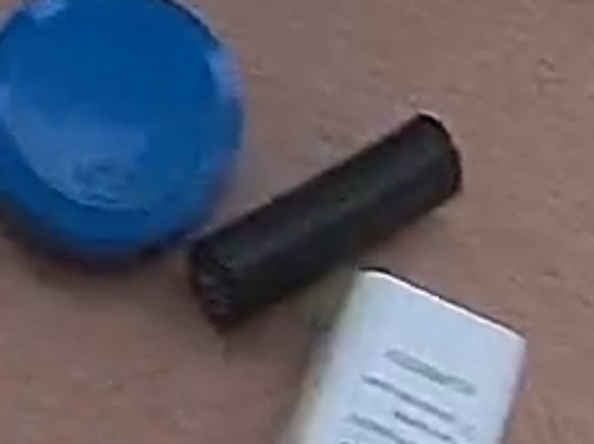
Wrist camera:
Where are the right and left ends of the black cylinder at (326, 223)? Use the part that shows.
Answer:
(454, 140) and (194, 300)
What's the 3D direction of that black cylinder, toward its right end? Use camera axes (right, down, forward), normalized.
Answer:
x=0.79, y=-0.42, z=0.44
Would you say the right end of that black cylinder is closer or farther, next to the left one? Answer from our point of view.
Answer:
Farther.
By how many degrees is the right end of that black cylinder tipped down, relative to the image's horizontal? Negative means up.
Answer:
-31
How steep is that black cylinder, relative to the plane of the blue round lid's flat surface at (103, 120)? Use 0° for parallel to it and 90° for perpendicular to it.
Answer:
2°.
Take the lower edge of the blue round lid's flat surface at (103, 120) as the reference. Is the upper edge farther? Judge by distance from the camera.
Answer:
Yes.
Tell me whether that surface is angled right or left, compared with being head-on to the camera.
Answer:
Right.
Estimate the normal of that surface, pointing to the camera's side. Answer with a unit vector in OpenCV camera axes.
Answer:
x=0.34, y=-0.36, z=-0.87
